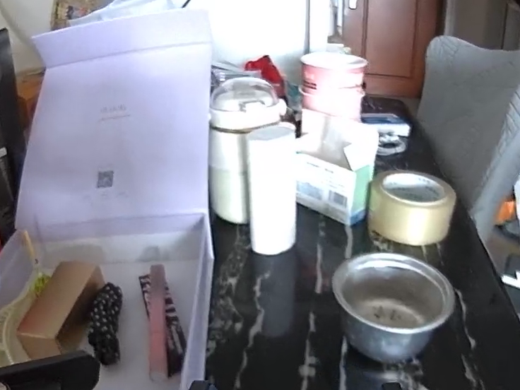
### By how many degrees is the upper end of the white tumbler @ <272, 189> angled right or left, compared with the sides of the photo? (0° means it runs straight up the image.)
Left by 2°.

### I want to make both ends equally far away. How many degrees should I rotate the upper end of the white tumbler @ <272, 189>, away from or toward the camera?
Turn it away from the camera by 27°.

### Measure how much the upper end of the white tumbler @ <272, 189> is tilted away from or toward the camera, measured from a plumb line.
0°.

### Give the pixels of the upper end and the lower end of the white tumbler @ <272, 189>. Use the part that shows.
<270, 124> and <274, 254>

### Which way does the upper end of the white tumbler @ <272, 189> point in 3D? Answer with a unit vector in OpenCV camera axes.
(-0.05, -0.89, -0.46)

